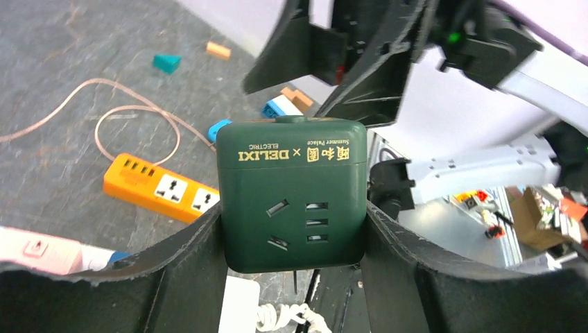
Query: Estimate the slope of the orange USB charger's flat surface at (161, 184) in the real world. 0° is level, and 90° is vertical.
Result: 1 degree
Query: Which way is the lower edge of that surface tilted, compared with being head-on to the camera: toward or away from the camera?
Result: toward the camera
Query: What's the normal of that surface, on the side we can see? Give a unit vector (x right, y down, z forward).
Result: x=0.49, y=-0.53, z=-0.69
